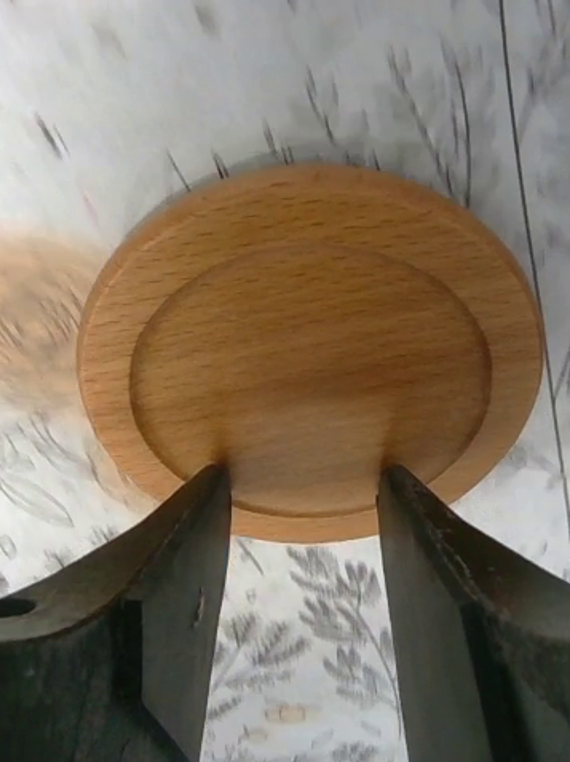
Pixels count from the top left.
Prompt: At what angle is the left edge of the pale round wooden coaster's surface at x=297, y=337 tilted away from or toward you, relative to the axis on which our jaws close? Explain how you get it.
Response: Normal (right, down, forward): (-0.01, 0.65, -0.76)
Line between the fingertips: (1.00, -0.01, -0.04)
Result: Toward by 1°

